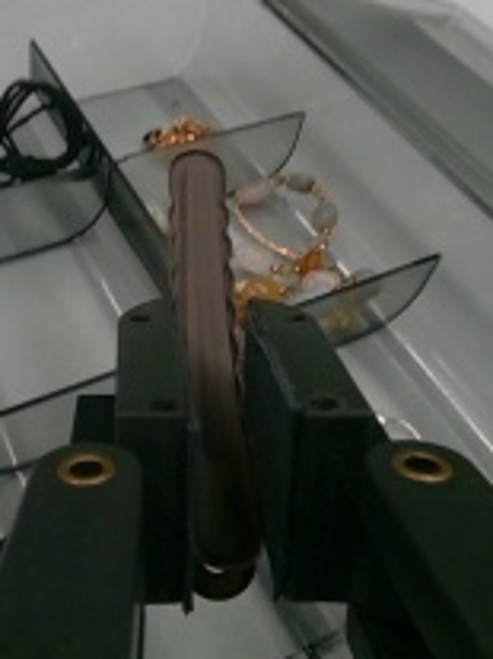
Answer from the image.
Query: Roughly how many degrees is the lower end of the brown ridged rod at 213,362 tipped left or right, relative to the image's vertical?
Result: 6° right
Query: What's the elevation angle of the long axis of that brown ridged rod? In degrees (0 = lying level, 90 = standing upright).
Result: 2°
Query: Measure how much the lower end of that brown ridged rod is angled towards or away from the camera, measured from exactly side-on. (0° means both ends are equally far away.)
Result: 34° towards
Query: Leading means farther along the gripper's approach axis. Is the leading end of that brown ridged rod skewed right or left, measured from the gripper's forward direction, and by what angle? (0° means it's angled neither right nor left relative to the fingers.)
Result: 3° left
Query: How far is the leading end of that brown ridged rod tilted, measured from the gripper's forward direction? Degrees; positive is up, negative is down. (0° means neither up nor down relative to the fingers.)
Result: 36
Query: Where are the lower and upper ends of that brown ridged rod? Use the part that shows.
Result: 237,584 and 190,151
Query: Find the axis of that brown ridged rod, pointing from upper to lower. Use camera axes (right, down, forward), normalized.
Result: x=0.12, y=0.83, z=-0.55
